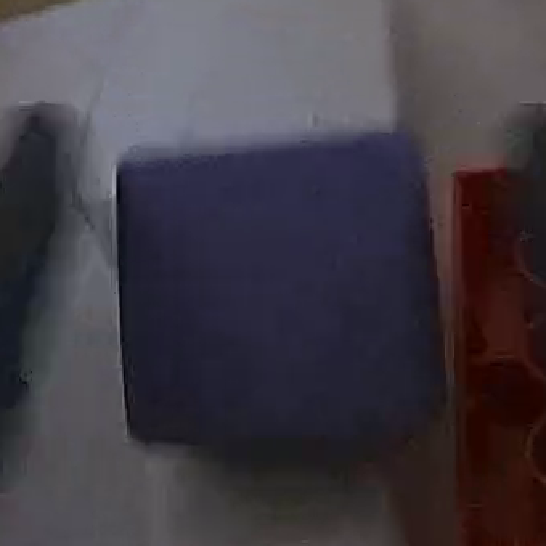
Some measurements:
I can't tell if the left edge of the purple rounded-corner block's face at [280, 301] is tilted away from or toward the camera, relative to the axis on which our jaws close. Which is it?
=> away
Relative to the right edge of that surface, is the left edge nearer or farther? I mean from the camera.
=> farther
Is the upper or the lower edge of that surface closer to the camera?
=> lower
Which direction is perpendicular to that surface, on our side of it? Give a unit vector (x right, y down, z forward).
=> [-0.22, -0.38, -0.90]
